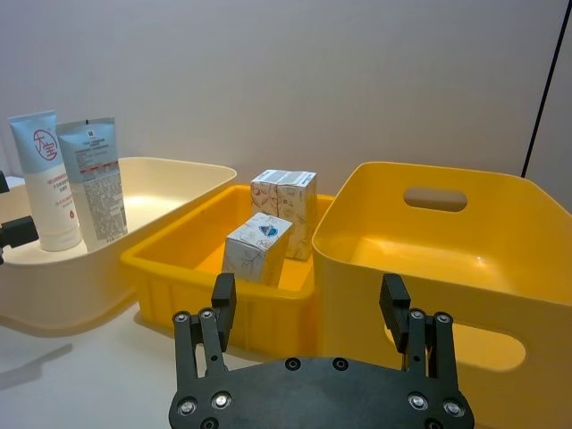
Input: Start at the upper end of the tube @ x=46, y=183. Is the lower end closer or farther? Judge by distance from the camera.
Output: farther
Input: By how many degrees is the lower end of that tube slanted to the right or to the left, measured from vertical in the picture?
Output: right by 13 deg
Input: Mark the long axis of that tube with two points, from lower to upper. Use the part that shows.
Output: x=61, y=250 and x=29, y=111
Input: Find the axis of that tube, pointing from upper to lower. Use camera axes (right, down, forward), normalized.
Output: x=-0.01, y=0.94, z=0.34
